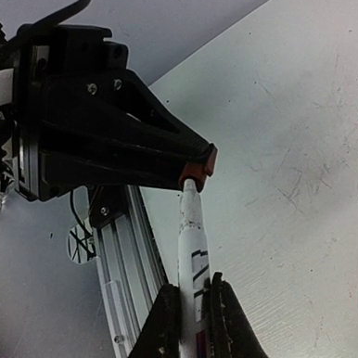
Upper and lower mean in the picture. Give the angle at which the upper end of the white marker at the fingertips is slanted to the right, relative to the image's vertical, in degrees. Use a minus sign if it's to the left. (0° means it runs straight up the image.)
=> -2
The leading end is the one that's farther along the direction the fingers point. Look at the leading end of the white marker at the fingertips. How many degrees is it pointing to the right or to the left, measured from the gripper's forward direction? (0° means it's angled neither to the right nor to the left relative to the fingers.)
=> 1 degree left
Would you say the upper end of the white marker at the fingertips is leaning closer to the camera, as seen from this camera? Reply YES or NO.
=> NO
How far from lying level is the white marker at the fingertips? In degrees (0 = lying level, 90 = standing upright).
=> 19 degrees
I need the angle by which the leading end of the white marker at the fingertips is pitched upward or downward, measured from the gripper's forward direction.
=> 4 degrees up
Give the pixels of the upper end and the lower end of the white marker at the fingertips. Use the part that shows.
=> x=190, y=179 and x=196, y=357
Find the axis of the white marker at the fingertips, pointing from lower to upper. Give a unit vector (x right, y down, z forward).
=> (0.01, -0.61, 0.79)
